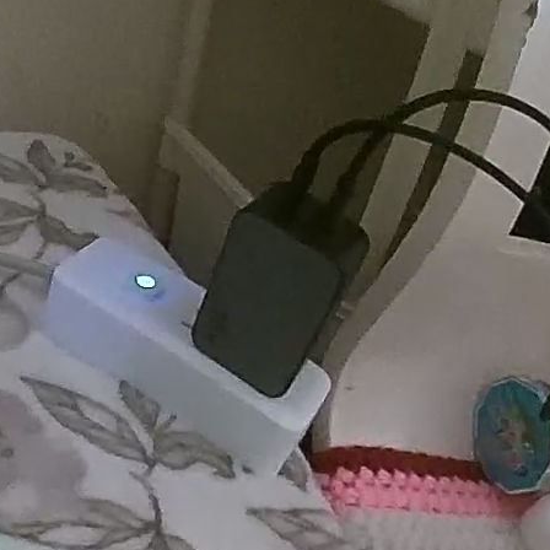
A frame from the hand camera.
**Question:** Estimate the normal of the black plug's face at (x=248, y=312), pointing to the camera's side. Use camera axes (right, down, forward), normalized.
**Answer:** (-0.33, 0.40, -0.86)

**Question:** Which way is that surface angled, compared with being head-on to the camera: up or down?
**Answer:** Down.

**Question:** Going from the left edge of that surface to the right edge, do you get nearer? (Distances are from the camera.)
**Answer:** Yep.

